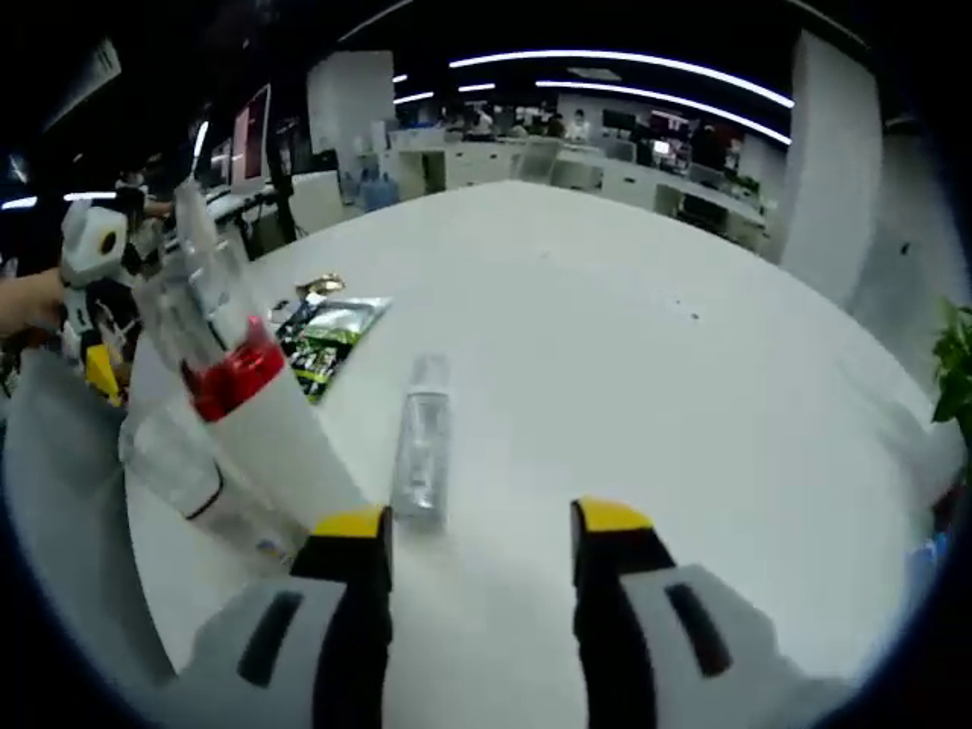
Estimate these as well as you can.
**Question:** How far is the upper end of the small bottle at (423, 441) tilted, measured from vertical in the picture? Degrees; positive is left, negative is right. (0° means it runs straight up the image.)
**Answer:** -5

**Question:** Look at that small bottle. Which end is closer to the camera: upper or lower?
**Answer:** Lower.

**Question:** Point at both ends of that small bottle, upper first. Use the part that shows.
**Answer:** (431, 355) and (417, 527)

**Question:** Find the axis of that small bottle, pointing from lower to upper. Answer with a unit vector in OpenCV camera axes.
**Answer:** (-0.05, -0.67, 0.74)

